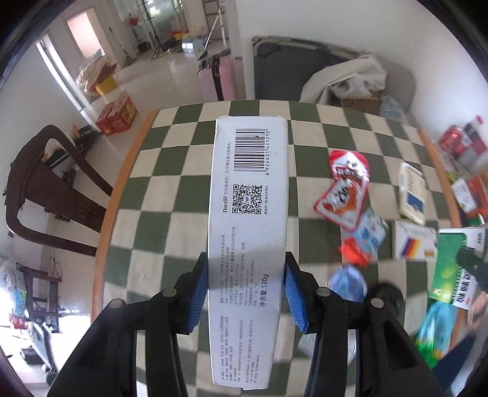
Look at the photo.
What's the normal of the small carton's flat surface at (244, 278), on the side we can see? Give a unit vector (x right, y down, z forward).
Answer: [-0.09, -0.15, -0.98]
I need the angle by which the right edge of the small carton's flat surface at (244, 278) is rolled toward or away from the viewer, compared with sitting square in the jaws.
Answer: 5 degrees toward the viewer
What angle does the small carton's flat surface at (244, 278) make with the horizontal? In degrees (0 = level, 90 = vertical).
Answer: 17 degrees
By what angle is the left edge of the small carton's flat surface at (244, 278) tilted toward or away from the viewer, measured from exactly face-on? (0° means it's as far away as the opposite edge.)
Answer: 5 degrees away from the viewer
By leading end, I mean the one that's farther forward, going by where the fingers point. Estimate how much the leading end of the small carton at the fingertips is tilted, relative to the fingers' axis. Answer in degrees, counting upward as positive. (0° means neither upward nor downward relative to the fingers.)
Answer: 70
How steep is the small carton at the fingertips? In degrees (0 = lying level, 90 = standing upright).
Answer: 18 degrees
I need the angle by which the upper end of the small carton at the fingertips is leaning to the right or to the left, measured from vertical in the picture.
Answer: 2 degrees to the right
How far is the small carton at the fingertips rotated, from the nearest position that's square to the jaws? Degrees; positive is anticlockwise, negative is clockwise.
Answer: -2
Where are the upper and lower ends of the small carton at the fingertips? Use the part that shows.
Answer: (250, 115) and (241, 389)
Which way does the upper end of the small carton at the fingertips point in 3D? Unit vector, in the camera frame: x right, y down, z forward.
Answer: [0.03, -0.99, 0.13]
